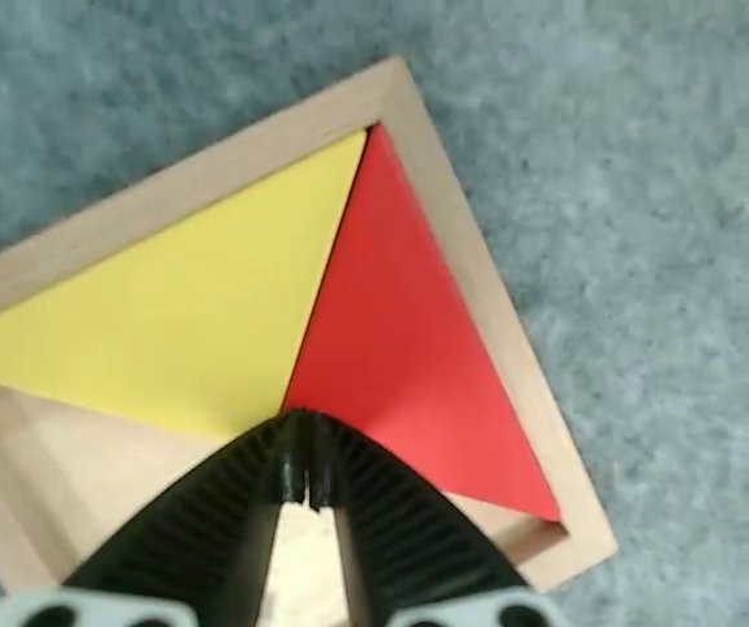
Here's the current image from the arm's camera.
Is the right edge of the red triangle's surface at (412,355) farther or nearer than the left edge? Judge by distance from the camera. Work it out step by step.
Normal (right, down, forward): x=0.18, y=0.11, z=-0.98
Result: farther
